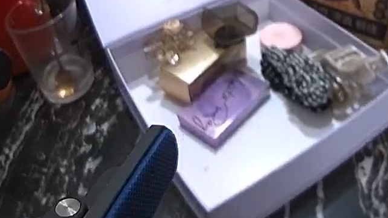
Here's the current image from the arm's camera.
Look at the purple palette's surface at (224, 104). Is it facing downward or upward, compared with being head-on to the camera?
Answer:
upward
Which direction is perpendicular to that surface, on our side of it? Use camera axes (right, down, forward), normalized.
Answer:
x=-0.15, y=-0.64, z=-0.75
